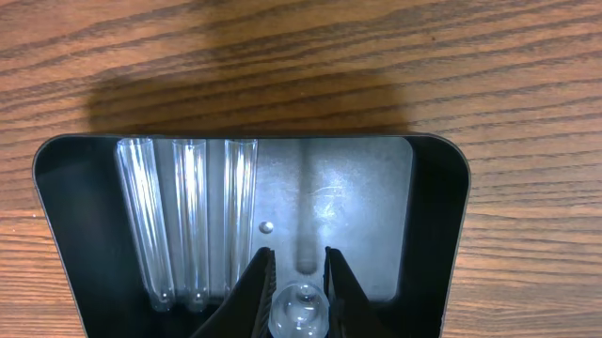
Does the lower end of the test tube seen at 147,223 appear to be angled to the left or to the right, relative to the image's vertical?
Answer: right
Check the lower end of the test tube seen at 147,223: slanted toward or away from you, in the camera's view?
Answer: away
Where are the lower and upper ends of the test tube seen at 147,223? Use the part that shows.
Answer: 162,311 and 133,137
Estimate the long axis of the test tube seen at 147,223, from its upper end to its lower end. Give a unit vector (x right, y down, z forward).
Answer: x=-0.02, y=0.94, z=0.33
